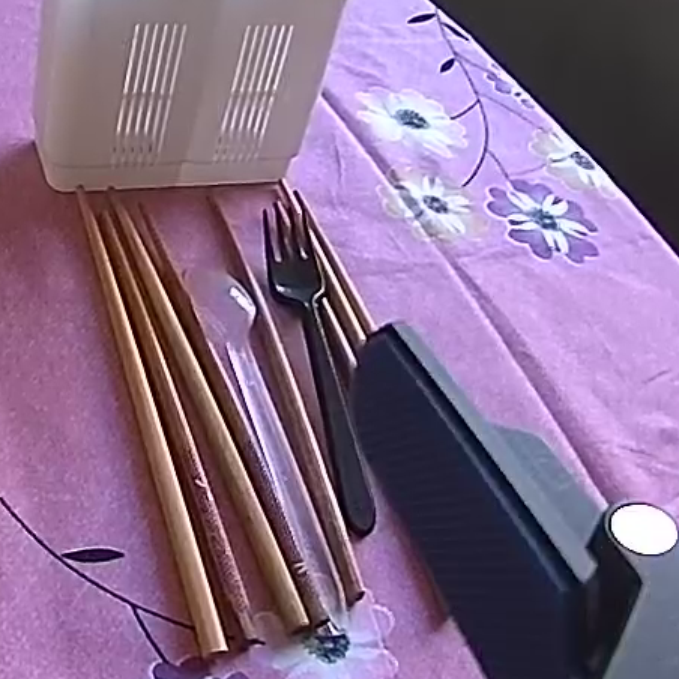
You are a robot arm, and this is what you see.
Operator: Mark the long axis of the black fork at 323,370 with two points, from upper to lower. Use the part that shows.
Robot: 275,205 and 365,535
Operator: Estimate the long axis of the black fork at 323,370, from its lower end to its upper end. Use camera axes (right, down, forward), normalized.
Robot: [-0.25, -0.77, 0.59]
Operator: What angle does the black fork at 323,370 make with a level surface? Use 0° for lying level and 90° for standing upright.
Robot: 2°.
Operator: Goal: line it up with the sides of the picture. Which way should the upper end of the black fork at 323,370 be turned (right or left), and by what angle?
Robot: Turn it right by 15°.
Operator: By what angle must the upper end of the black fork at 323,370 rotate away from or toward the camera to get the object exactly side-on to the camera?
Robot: Turn it toward the camera by 36°.
